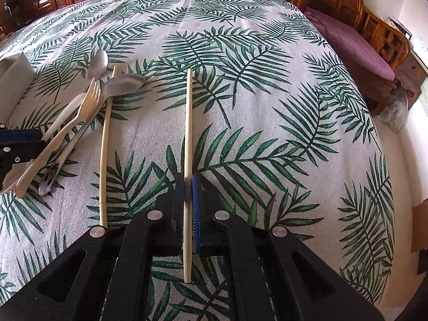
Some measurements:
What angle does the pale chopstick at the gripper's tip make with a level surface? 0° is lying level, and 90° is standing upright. 2°
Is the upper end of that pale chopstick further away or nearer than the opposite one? further away
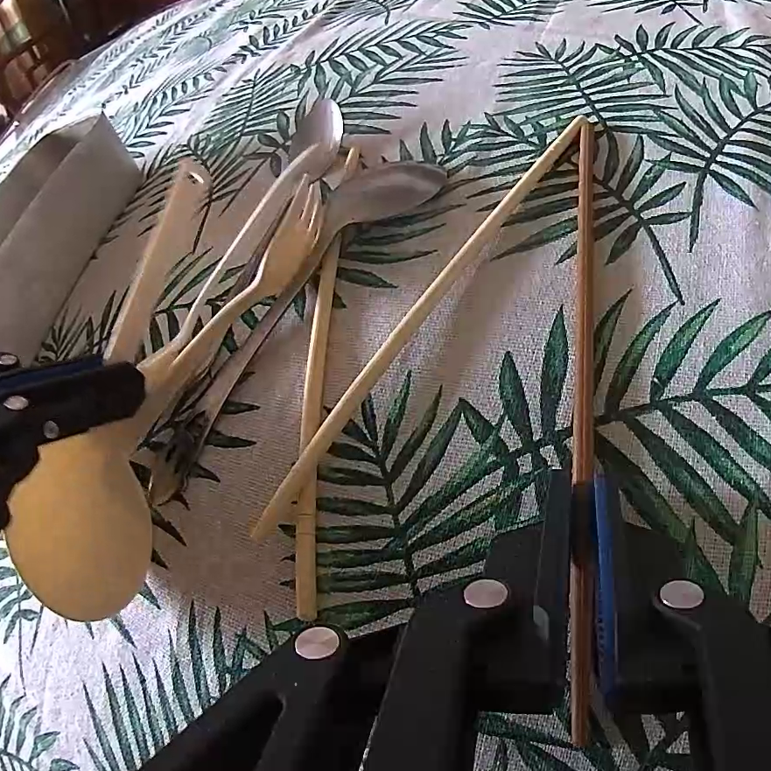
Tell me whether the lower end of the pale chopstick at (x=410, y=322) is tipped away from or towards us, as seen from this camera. towards us
